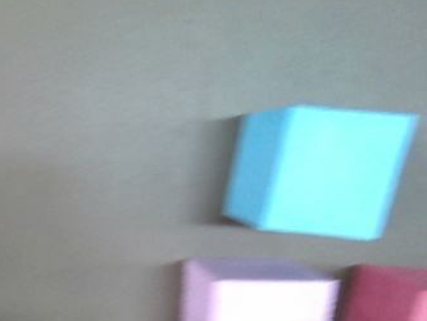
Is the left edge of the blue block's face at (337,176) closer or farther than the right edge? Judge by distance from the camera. Closer.
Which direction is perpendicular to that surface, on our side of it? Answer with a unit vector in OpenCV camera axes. [0.29, 0.03, -0.96]
